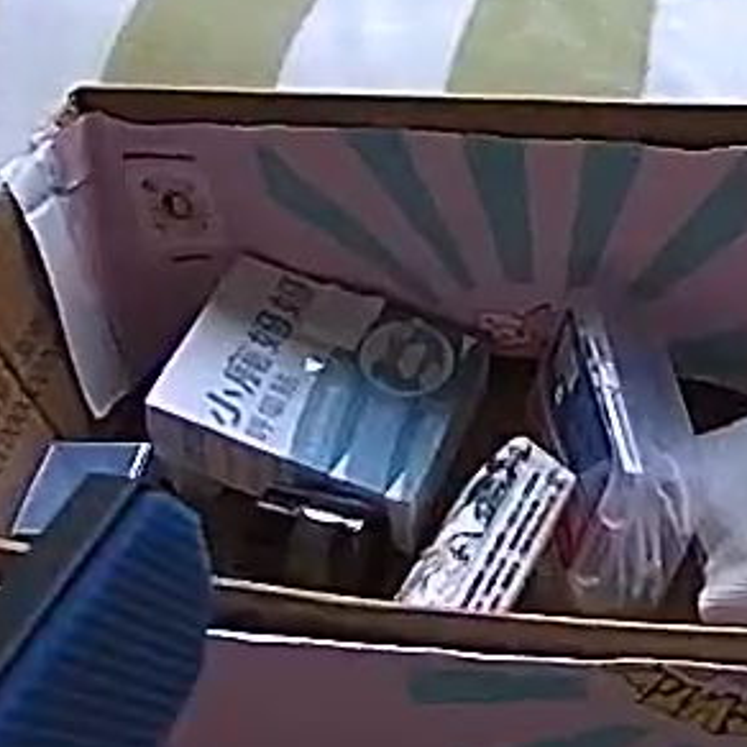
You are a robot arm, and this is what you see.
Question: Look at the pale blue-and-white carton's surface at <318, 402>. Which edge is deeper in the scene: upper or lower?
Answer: The upper edge.

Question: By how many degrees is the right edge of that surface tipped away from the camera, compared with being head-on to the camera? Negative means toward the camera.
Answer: 0

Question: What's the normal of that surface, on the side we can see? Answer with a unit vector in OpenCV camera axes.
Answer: x=0.02, y=-0.61, z=-0.79

